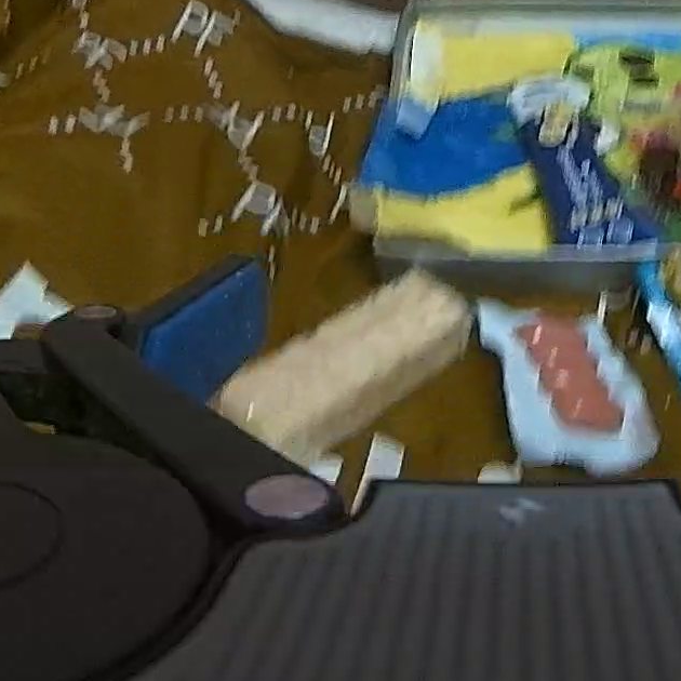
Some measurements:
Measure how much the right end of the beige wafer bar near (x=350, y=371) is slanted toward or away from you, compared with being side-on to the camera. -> Away by 40°
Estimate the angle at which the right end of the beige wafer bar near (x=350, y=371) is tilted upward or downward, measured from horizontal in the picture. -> Up by 33°
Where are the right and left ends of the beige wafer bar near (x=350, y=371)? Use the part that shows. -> (x=462, y=295) and (x=237, y=444)
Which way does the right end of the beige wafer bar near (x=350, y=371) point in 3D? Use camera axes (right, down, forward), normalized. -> [0.65, -0.41, 0.64]
